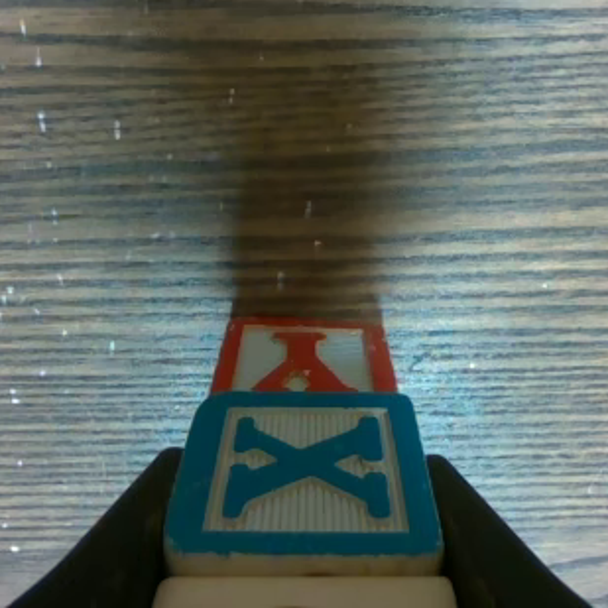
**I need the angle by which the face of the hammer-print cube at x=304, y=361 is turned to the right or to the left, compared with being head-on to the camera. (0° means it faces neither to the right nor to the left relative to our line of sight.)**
To the right by 4°

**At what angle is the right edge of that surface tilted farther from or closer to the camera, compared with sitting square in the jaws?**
Farther from the camera by 3°

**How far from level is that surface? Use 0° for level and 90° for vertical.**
88°

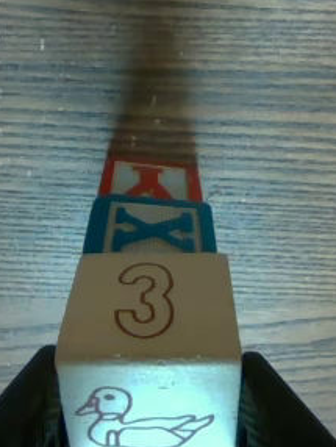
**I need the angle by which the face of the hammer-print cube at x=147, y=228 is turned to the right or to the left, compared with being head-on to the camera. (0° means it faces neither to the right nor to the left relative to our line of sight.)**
To the right by 1°

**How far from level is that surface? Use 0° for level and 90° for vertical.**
83°

